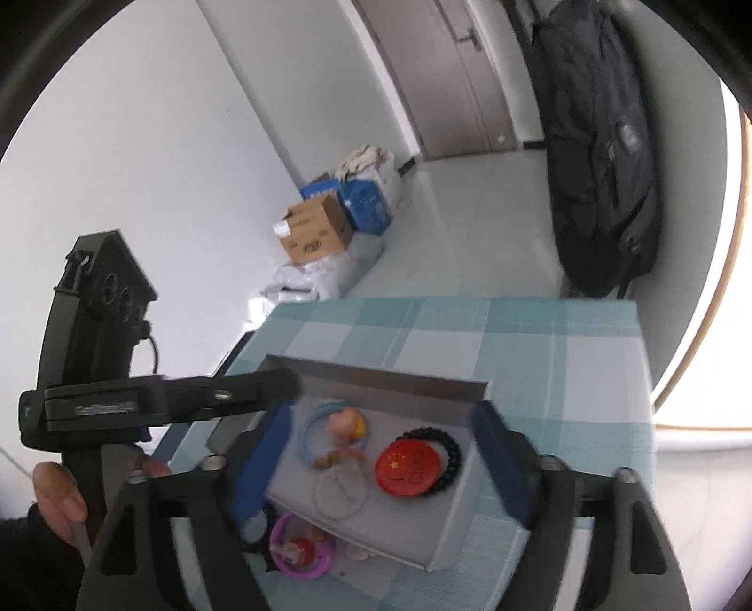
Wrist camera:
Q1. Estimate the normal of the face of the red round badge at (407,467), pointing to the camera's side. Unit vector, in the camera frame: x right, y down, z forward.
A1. x=-0.35, y=-0.77, z=-0.53

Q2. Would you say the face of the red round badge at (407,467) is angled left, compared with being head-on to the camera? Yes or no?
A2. Yes.

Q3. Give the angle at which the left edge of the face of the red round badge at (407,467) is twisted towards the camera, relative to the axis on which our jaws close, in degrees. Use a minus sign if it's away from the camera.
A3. -20

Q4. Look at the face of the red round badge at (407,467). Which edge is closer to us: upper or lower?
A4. The lower edge.

